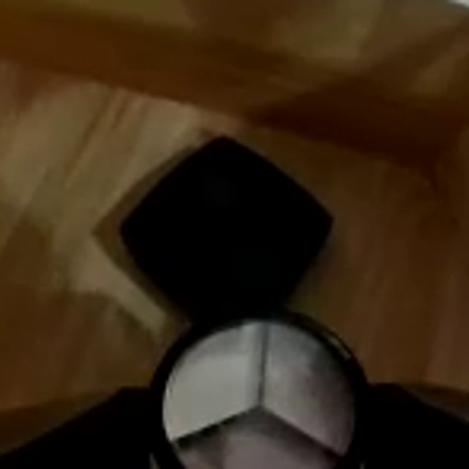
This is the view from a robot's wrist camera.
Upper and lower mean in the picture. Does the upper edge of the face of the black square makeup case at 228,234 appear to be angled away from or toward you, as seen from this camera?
Away from me.
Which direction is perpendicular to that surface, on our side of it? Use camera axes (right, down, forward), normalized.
[0.09, -0.35, -0.93]
